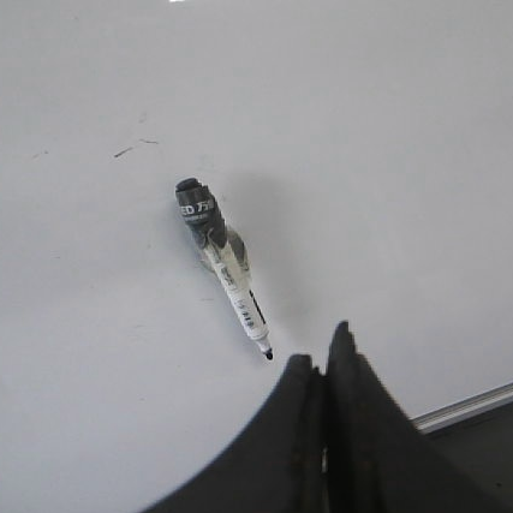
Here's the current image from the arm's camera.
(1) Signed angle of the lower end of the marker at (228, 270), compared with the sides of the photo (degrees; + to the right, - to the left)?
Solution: 25
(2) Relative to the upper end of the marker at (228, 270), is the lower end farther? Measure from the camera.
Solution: yes
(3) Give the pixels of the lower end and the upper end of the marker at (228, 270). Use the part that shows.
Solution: (270, 359) and (185, 179)
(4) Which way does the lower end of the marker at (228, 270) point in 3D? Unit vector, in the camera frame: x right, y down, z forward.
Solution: [0.35, 0.82, 0.46]
